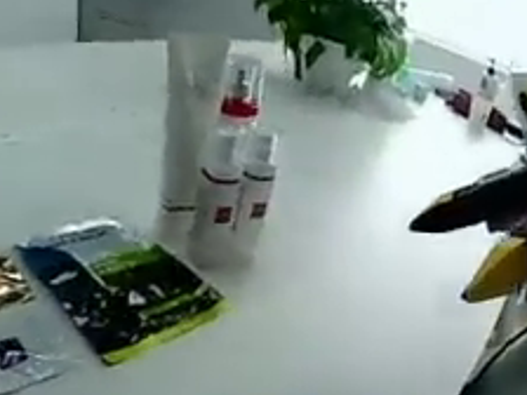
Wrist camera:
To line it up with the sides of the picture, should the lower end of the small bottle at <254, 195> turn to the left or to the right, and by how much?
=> turn it right by 10 deg
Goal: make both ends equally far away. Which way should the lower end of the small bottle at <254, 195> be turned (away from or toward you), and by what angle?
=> turn it toward me by 21 deg
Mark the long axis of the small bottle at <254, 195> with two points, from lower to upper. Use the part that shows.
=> <242, 258> and <264, 131>
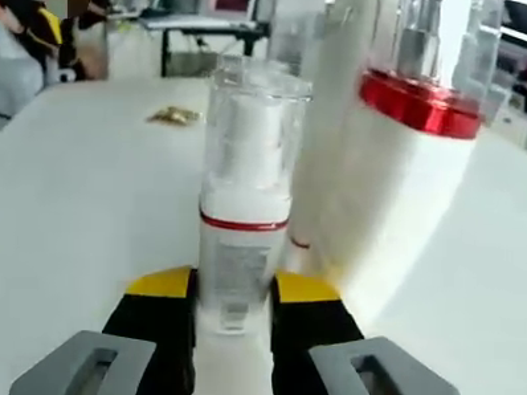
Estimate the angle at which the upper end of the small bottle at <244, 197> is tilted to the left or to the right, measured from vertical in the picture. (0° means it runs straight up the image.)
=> right by 7 deg
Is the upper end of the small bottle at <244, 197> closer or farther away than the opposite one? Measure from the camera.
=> closer
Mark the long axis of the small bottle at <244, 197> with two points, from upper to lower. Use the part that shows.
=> <259, 59> and <226, 333>
